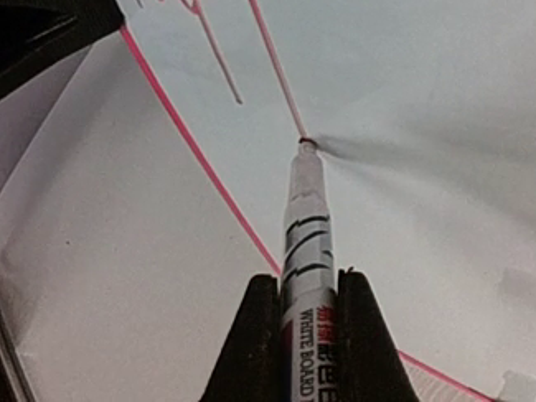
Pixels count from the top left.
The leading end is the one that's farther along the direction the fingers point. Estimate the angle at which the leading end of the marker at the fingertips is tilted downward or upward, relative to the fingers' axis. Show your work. Ends: upper x=305, y=139; lower x=310, y=401
Axis, lower to upper (right, down, forward): [0.06, -0.51, 0.86]
Fingers: [0.06, -0.72, 0.69]
Result: Downward by 15°
